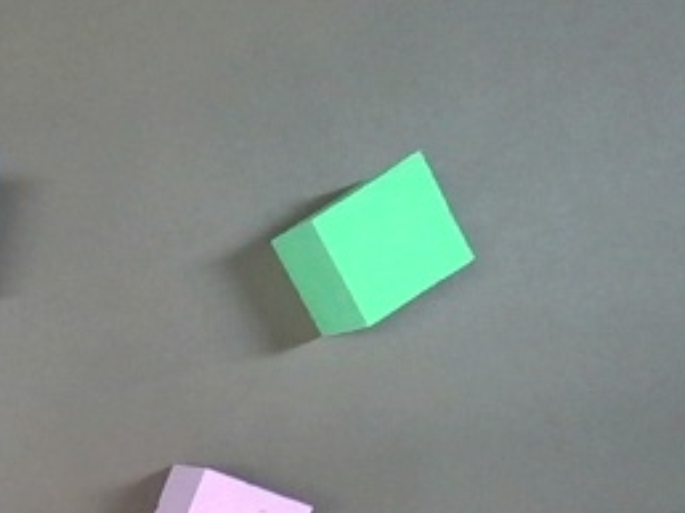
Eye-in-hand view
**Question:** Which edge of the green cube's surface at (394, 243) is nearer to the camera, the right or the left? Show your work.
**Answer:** Normal (right, down, forward): x=0.37, y=-0.13, z=-0.92
Result: left

